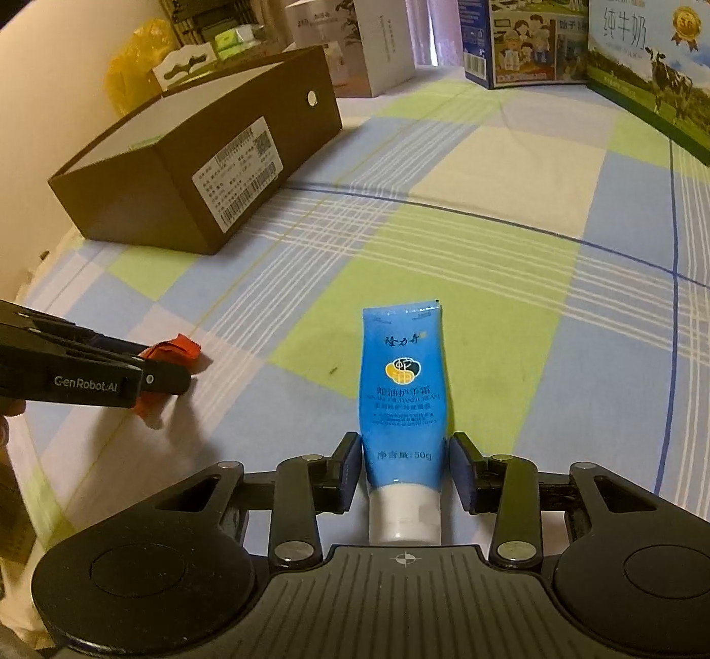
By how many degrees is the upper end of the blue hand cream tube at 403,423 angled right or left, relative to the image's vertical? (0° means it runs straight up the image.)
0 degrees
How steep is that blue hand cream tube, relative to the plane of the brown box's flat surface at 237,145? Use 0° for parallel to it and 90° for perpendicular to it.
22 degrees
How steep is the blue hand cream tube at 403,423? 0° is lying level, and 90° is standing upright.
6 degrees
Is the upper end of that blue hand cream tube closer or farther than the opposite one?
farther
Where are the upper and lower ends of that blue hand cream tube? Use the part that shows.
404,301 and 403,545
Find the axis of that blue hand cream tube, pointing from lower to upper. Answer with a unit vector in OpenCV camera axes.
(0.09, -0.72, 0.69)
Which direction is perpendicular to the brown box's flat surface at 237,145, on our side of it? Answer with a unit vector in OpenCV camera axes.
(0.87, 0.22, -0.43)
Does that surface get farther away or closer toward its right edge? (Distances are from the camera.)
farther away
